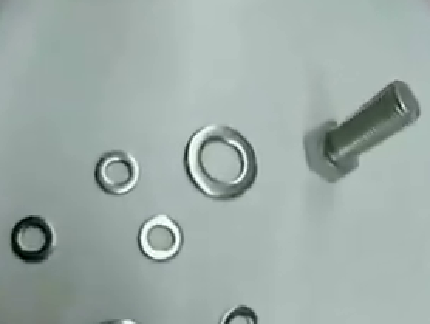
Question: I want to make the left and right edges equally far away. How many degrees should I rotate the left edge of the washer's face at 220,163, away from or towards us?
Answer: Turn it 22° away from us.

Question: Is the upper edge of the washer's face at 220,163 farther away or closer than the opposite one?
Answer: Farther away.

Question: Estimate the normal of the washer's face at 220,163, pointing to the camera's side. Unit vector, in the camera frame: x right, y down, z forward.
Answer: (0.33, -0.37, -0.87)

